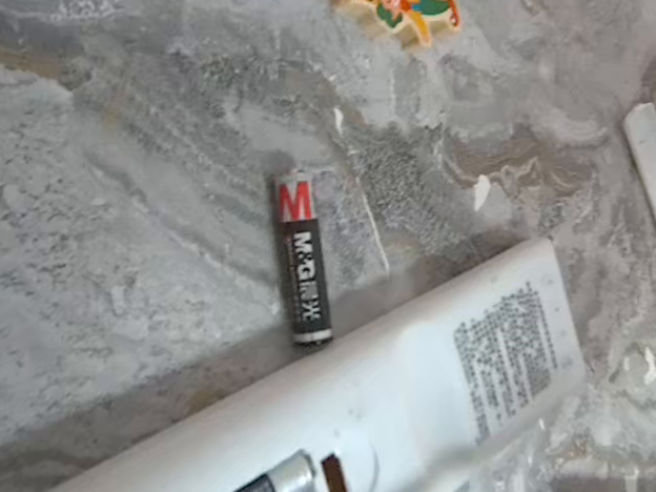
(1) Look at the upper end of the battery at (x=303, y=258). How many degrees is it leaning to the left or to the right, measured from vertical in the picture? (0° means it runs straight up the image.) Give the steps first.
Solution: Ends: upper (x=291, y=173); lower (x=314, y=344)
Result: to the left by 8 deg
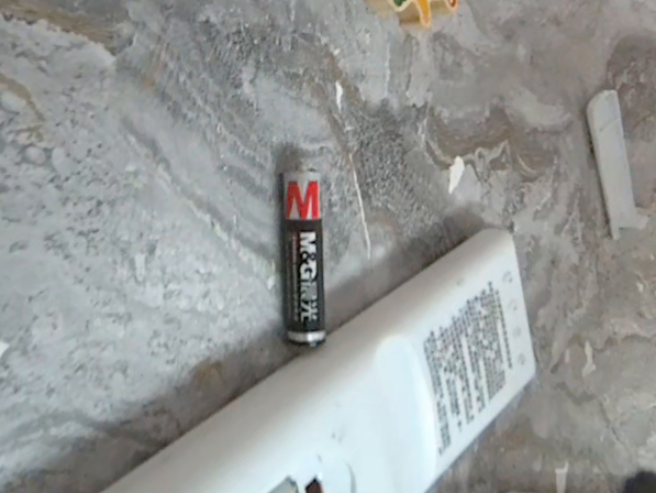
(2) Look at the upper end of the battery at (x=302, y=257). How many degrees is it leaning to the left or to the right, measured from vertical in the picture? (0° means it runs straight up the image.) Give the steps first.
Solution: Ends: upper (x=299, y=172); lower (x=306, y=345)
Result: to the left by 2 deg
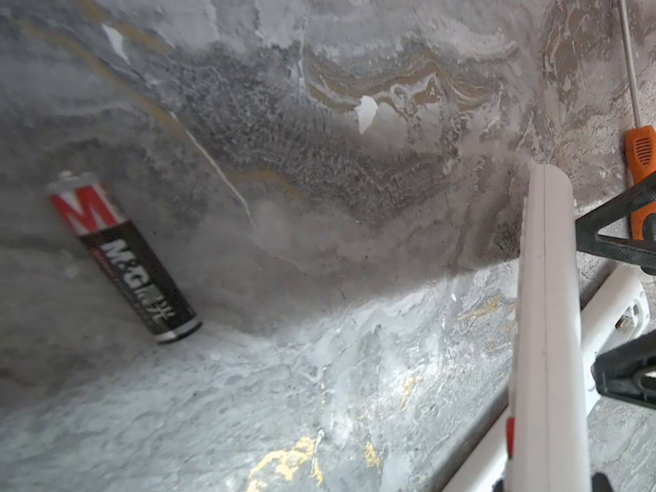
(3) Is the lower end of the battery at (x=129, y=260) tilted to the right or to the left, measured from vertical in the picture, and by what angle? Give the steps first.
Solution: Ends: lower (x=179, y=339); upper (x=71, y=170)
Result: to the right by 33 deg
